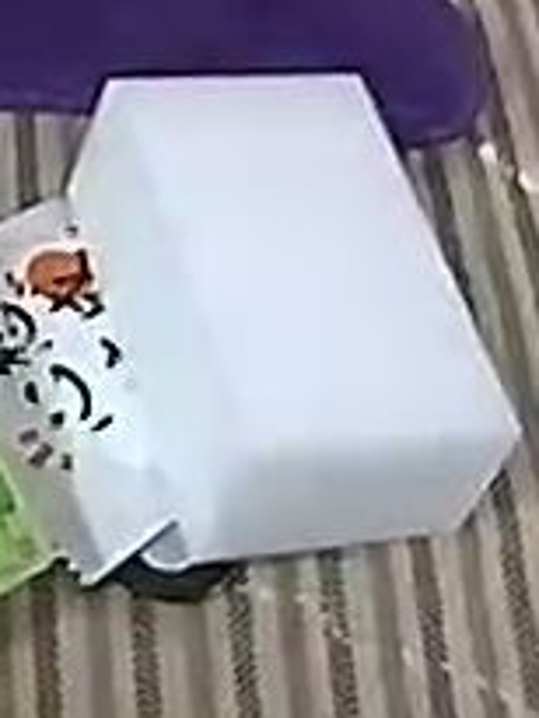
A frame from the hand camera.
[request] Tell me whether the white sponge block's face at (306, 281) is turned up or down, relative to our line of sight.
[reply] up
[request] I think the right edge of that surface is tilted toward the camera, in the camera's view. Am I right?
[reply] no
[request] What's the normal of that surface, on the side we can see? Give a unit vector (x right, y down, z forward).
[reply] x=0.17, y=-0.53, z=-0.83
